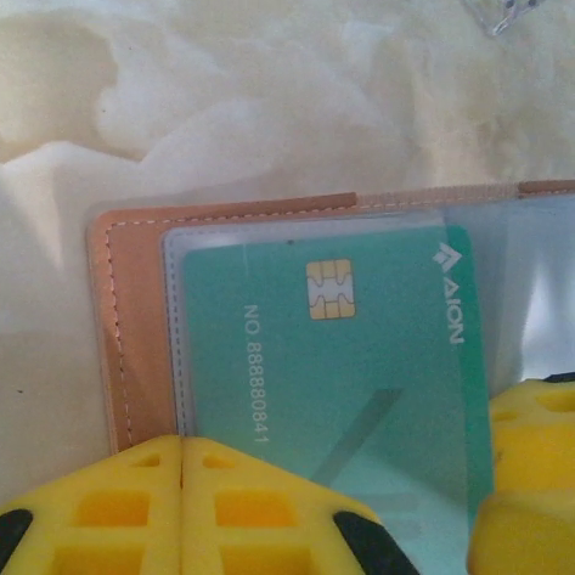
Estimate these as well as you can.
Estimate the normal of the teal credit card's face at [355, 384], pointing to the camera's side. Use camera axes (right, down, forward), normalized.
(0.15, 0.06, -0.99)
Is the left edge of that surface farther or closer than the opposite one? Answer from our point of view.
closer
